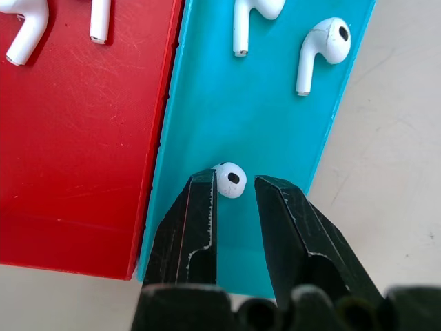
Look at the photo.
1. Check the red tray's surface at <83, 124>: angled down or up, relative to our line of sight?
down
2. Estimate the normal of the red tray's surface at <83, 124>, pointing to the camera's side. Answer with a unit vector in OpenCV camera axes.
[0.12, 0.29, -0.95]
